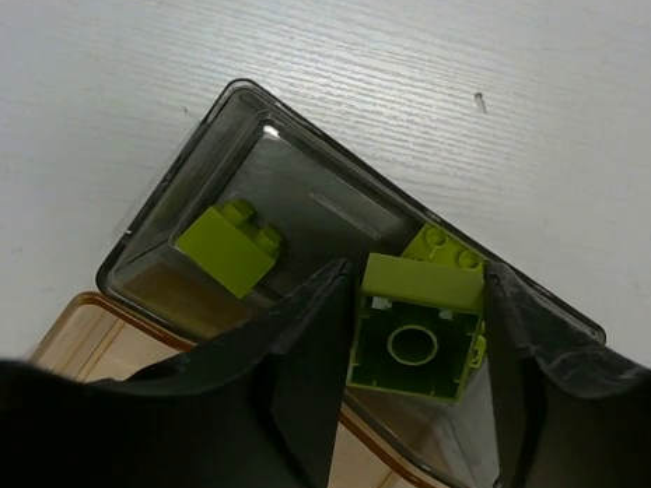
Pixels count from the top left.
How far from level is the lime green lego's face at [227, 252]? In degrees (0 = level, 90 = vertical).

6°.

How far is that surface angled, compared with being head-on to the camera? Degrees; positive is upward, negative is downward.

-9

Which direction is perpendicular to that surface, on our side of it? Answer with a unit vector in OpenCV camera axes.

x=0.10, y=0.14, z=-0.99

